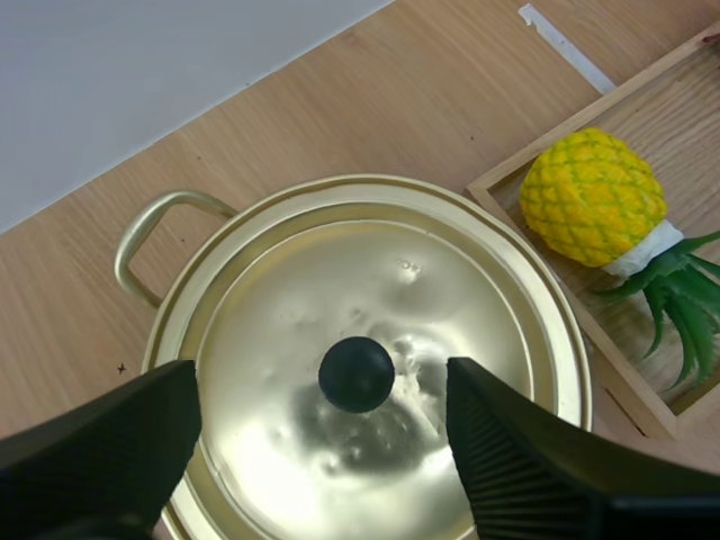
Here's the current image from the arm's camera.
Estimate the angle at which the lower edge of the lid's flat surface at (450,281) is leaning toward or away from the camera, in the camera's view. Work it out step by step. Normal (right, down, forward): x=-0.07, y=-0.27, z=-0.96
Result: 15° toward the camera.
